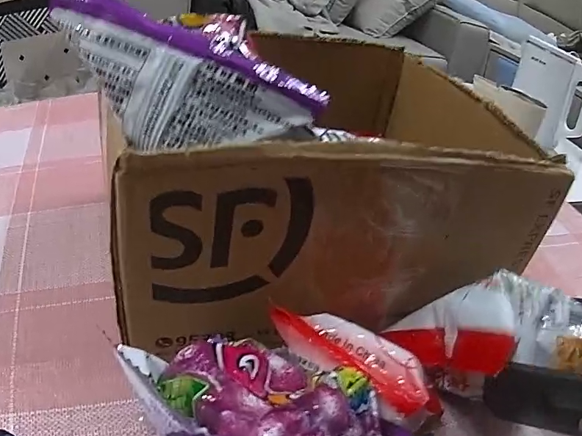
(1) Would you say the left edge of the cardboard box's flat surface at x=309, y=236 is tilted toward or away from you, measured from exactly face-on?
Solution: toward me
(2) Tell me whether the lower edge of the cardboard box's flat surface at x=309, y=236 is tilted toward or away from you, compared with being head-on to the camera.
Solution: away from me
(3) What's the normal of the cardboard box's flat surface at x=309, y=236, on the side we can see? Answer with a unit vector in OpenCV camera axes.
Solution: x=0.32, y=0.58, z=-0.75
